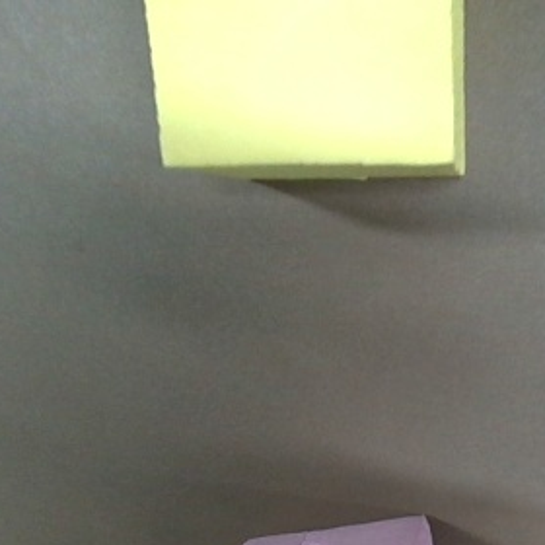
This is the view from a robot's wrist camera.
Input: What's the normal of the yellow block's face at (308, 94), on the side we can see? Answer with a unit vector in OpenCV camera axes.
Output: x=-0.28, y=0.08, z=-0.96
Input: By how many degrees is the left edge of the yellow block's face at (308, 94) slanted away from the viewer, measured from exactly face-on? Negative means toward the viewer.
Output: 14
